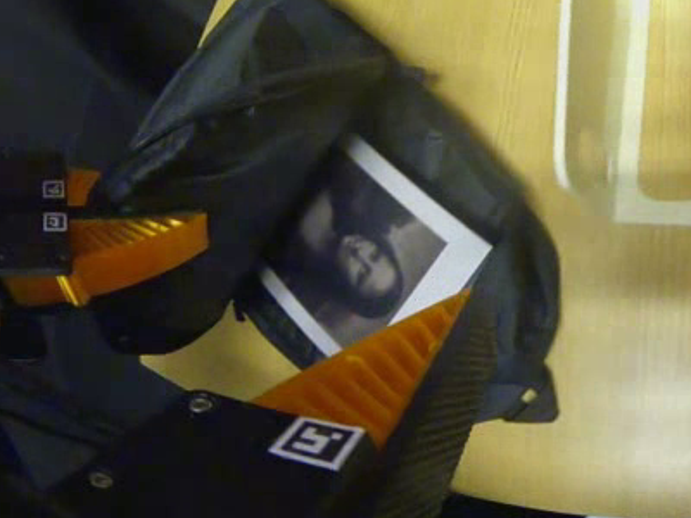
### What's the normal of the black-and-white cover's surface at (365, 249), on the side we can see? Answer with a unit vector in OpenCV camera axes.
x=-0.65, y=-0.01, z=-0.76

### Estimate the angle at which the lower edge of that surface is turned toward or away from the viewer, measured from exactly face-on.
Toward by 2°

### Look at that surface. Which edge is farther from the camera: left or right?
Left

